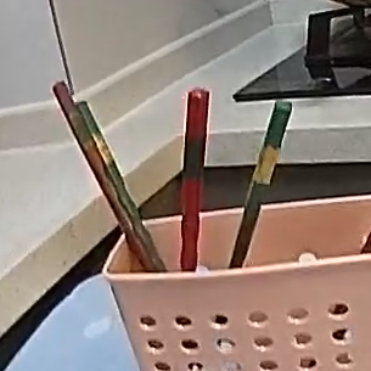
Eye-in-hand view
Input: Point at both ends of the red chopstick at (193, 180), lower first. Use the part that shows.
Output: (188, 273) and (199, 88)
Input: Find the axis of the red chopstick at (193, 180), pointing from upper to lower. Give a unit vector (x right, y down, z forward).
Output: [-0.03, 0.85, 0.53]
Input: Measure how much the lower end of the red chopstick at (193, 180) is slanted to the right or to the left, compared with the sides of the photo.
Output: 3 deg left
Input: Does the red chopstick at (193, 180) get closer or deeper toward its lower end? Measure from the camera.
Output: deeper
